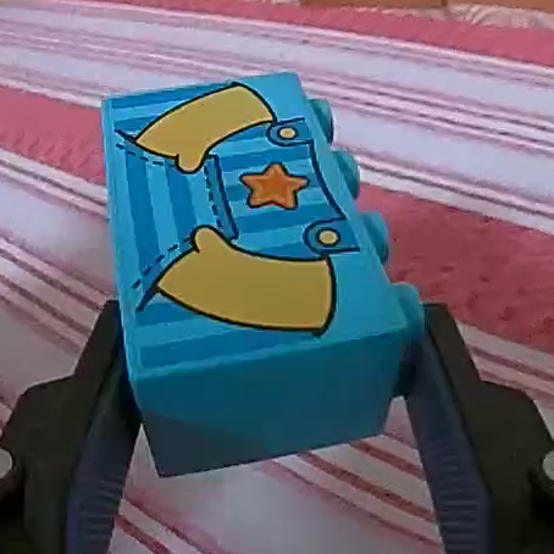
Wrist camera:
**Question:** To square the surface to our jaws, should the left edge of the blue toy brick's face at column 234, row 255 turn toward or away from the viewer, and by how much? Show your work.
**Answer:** Normal (right, down, forward): [-0.01, -0.62, -0.79]
Line between the fingertips: [1.00, 0.00, 0.01]
Result: turn it 1° toward the viewer

